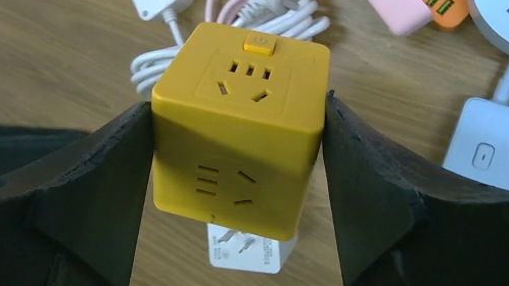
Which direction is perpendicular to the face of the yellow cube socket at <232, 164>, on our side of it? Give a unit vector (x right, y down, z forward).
(-0.19, 0.66, -0.73)

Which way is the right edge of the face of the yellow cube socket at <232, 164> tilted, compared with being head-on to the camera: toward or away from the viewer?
Toward

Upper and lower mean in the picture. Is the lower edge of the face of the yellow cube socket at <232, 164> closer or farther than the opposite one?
Farther

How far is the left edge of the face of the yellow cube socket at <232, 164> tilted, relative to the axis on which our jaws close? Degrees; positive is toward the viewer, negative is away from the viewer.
-11

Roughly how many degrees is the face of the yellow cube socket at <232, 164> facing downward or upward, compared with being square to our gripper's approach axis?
Up by 20 degrees

